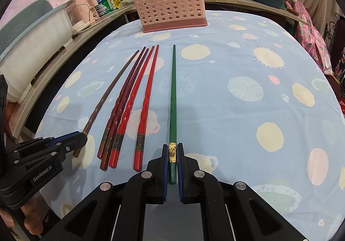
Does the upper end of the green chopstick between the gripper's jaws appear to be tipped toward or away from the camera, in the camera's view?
Away.

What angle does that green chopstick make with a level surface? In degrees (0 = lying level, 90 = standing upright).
2 degrees.

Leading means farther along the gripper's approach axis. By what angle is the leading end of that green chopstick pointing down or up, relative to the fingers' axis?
Up by 40 degrees.

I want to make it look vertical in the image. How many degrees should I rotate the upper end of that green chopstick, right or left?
Turn it left by 1 degree.

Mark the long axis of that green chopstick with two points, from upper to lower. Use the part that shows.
x=174, y=44 and x=172, y=184

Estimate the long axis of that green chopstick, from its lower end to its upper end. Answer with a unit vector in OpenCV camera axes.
[0.02, -0.84, 0.55]

